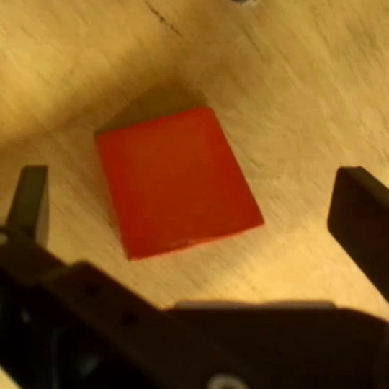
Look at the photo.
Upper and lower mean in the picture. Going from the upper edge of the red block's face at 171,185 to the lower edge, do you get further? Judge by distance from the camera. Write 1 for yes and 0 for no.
0
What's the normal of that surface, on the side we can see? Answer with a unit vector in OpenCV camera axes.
(0.00, -0.52, -0.85)
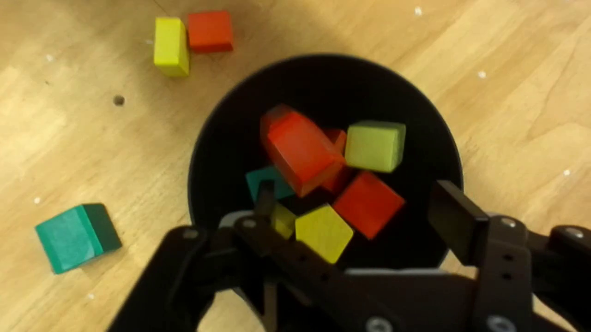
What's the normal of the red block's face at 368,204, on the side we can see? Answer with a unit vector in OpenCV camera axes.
(-0.09, -0.03, -1.00)
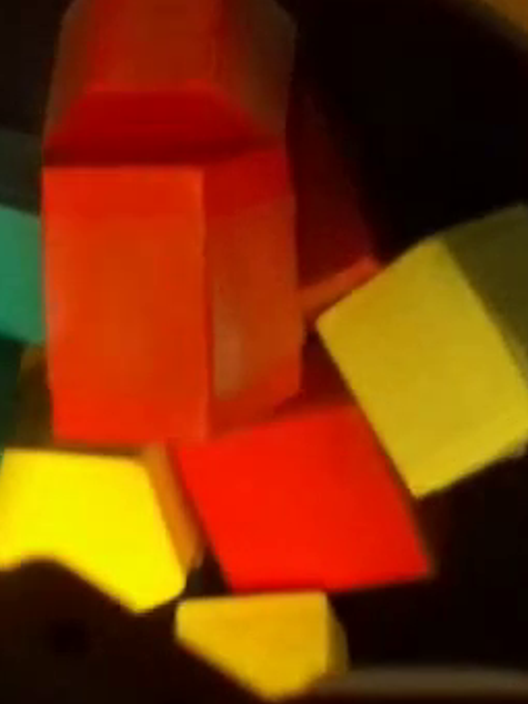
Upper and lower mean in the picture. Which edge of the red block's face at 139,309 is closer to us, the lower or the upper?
The upper edge.
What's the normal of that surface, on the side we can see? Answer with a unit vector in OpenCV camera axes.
(-0.02, 0.22, -0.97)
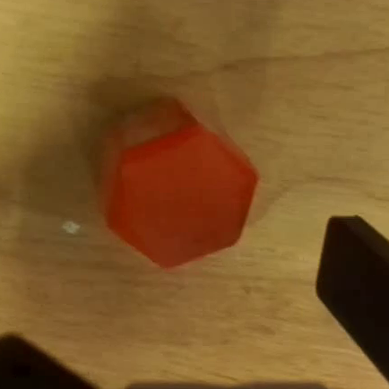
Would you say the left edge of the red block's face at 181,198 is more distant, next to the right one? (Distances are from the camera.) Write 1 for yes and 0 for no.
0
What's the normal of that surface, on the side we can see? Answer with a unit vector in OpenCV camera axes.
(0.24, 0.36, -0.90)
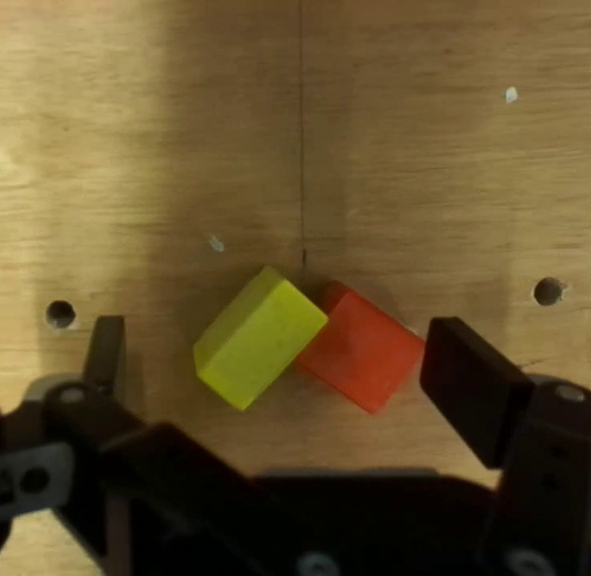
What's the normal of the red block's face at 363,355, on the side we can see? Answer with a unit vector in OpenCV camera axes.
(0.20, 0.19, -0.96)
